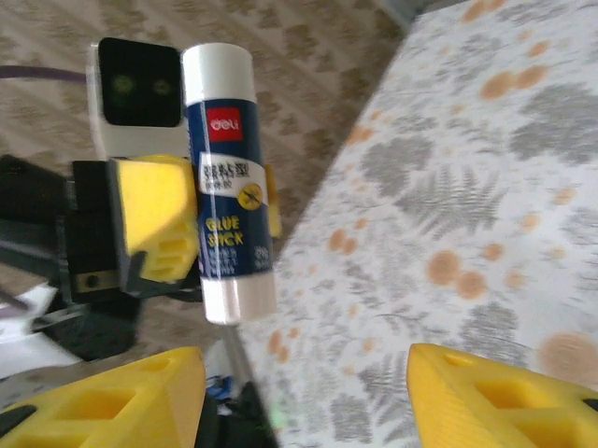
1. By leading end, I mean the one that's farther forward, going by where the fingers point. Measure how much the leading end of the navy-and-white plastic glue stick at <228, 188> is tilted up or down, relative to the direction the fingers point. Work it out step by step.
Ends: upper <221, 43>; lower <237, 324>
Axis, lower to upper (right, down, forward): (-0.06, -1.00, -0.01)
Fingers: (0.00, -0.42, 0.91)
Result: Up by 66 degrees
